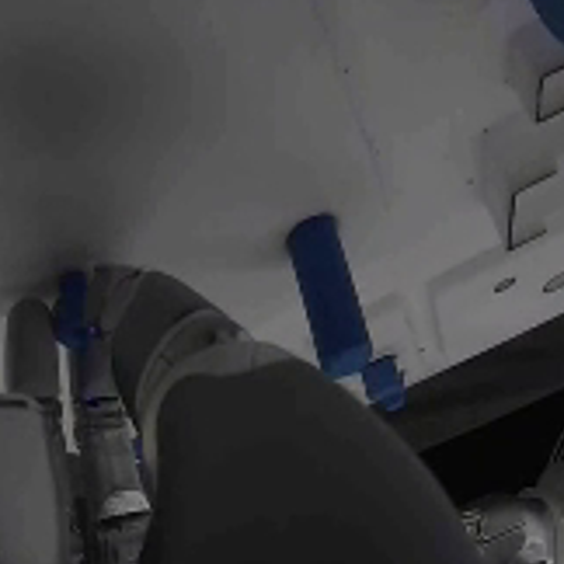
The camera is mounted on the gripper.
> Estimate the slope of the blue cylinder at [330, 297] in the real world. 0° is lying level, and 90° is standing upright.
89°
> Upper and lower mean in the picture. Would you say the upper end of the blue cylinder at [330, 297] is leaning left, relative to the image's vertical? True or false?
true
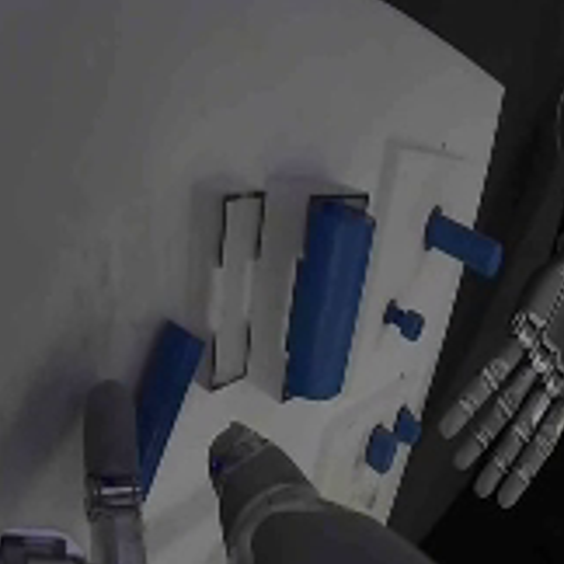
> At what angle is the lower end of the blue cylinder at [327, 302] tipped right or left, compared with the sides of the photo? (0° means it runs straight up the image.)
9° left
